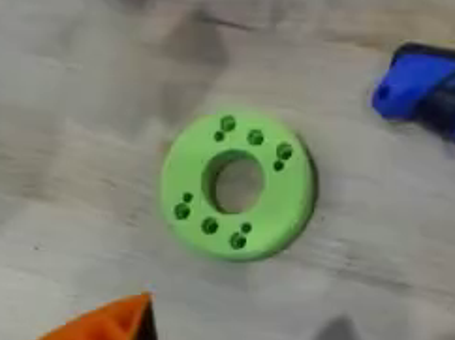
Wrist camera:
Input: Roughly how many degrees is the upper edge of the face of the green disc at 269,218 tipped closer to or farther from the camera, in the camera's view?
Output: Farther by 10 degrees.
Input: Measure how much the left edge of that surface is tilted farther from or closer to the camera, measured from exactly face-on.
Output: Farther by 14 degrees.
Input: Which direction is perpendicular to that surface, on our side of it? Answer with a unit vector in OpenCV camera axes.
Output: x=-0.30, y=-0.24, z=-0.93
